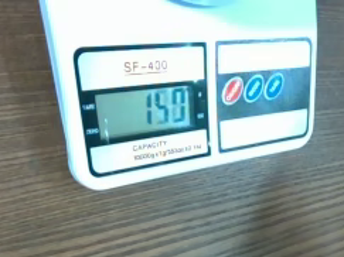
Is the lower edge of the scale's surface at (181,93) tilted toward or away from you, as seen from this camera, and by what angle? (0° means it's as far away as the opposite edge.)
2° away
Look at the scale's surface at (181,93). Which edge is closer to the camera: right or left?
left
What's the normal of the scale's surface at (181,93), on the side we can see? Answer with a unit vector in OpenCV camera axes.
[0.52, 0.09, -0.85]
